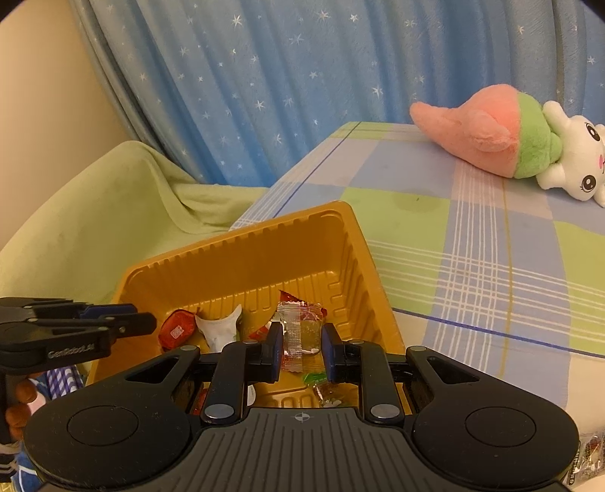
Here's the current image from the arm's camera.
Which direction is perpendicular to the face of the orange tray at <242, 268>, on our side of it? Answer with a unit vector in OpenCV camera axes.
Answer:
[0.02, 0.44, -0.90]
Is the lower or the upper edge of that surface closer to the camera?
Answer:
upper
